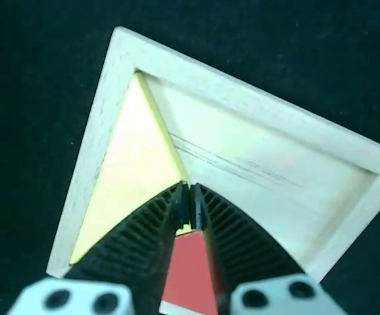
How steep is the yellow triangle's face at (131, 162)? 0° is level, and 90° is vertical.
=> 3°
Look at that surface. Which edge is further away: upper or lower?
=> lower
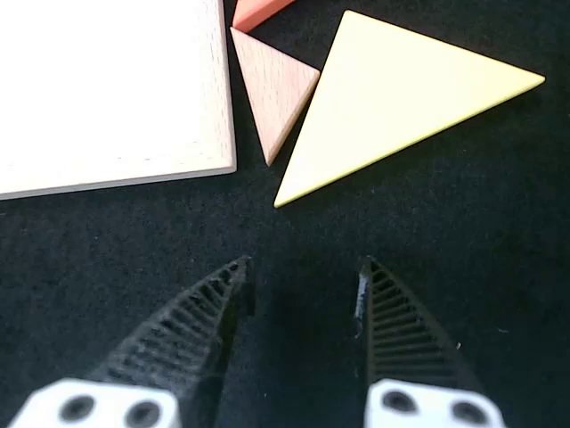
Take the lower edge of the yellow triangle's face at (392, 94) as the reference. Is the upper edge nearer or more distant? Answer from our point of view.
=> more distant
